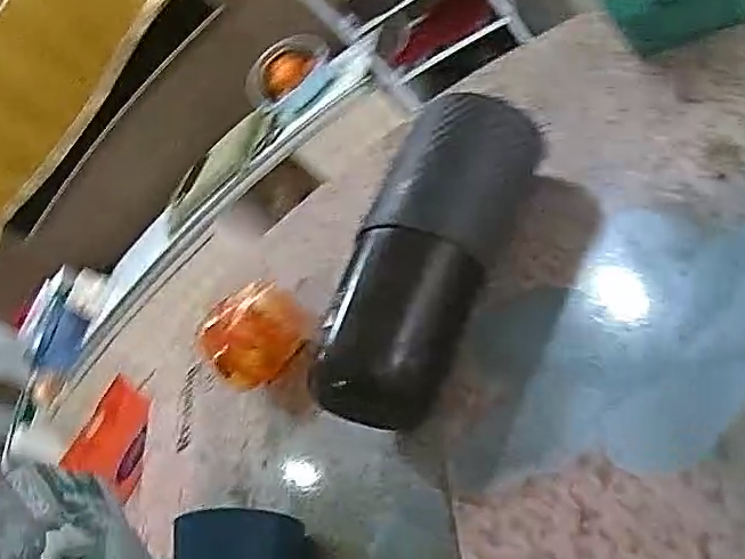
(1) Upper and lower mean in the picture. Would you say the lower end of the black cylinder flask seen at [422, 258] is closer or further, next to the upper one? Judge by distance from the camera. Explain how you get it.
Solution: Ends: lower [367, 428]; upper [493, 96]
Axis, upper to lower (right, down, forward): [-0.29, 0.89, -0.35]
Result: Closer
